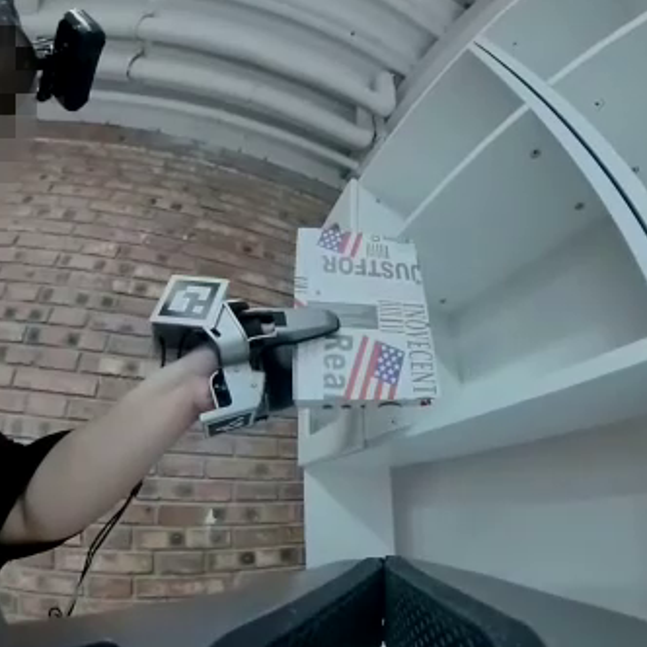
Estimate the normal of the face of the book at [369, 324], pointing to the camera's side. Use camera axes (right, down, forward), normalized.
[0.09, -0.51, -0.86]
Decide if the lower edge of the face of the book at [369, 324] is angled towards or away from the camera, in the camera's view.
Towards the camera
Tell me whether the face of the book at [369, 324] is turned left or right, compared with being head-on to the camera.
Right
